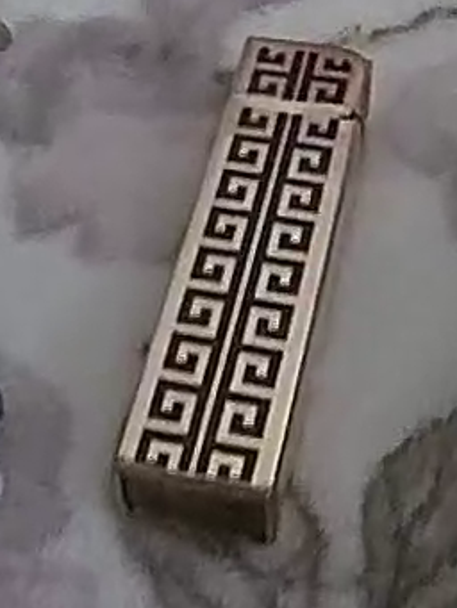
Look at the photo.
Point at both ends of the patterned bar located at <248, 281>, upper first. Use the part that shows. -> <313, 40> and <182, 523>
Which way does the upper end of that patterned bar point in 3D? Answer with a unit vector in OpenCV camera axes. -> x=0.22, y=-0.80, z=0.56
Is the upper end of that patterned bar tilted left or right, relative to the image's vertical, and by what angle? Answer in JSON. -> {"direction": "right", "degrees": 15}
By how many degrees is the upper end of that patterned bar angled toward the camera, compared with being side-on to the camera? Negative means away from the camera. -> -37
